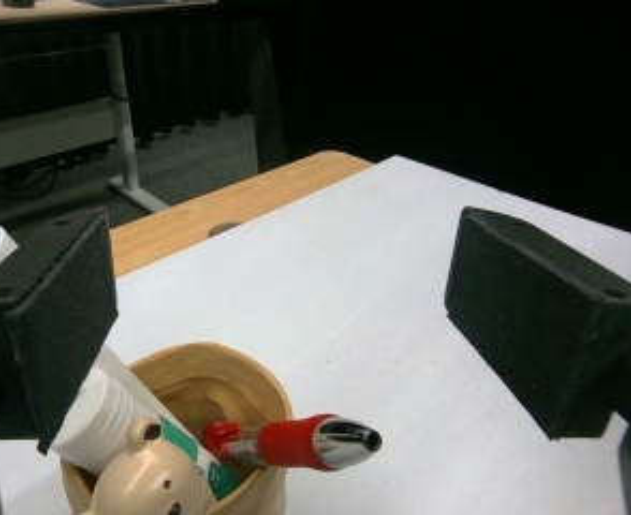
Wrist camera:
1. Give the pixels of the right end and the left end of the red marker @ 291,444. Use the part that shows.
381,441 and 204,447
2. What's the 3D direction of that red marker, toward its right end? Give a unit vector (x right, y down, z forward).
(0.39, -0.37, -0.84)
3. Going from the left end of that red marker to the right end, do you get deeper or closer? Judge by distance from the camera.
Closer
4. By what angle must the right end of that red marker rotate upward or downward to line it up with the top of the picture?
Turn it down by 2°
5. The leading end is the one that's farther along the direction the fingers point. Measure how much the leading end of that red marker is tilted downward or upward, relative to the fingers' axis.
Down by 40°
